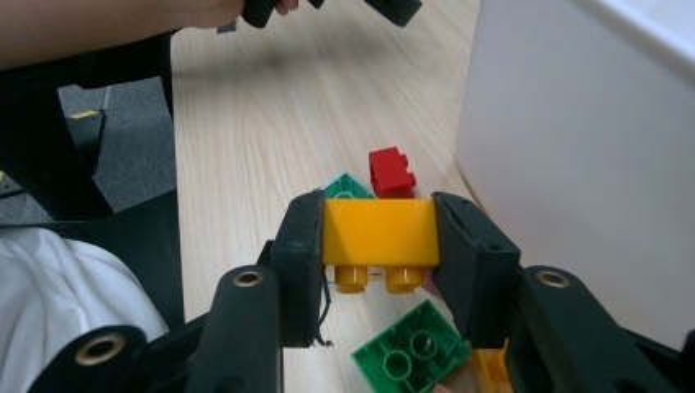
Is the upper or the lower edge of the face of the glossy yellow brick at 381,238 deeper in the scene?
the upper edge

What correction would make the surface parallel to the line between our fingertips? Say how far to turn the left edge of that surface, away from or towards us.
turn it towards us by 2°

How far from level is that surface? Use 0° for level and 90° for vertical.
16°

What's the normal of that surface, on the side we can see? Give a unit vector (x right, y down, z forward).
x=-0.03, y=-0.33, z=-0.94

